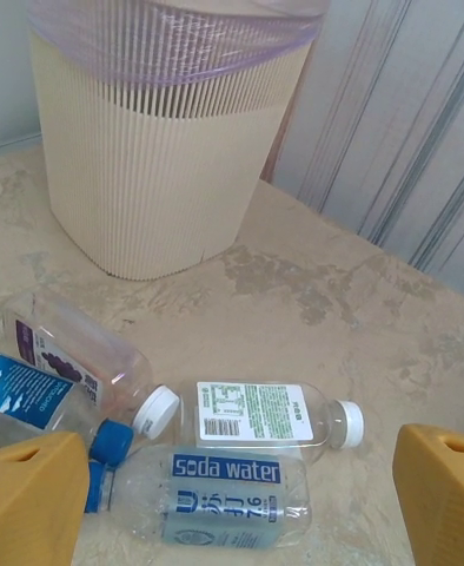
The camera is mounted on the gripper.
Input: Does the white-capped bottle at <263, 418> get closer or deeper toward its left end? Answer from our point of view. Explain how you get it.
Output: Ends: left <166, 408>; right <363, 429>
Axis, right to left (right, down, forward): x=-0.96, y=-0.17, z=-0.21
Result: closer
